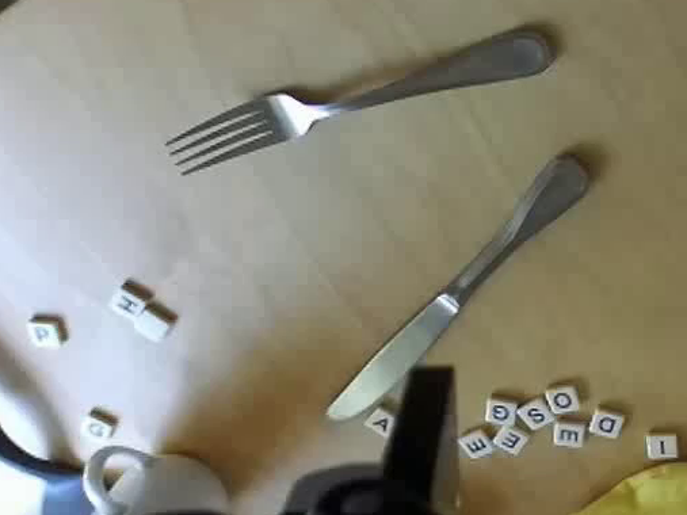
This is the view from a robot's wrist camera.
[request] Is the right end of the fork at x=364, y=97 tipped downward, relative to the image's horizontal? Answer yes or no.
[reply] no
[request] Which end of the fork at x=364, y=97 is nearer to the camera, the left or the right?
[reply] the right end
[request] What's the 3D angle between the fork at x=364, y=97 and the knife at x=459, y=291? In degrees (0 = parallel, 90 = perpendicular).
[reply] 33°
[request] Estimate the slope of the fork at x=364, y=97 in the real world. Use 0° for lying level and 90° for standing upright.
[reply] 1°
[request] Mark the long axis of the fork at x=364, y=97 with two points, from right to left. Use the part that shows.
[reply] x=551, y=45 and x=169, y=151
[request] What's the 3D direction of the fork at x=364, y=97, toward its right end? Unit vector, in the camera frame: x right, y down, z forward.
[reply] x=0.87, y=-0.20, z=-0.46
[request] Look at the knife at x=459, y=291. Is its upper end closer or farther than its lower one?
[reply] closer
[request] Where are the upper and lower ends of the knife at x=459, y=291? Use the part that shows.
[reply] x=581, y=164 and x=334, y=422
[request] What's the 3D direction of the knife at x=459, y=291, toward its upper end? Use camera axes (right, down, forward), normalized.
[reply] x=0.52, y=-0.63, z=-0.57
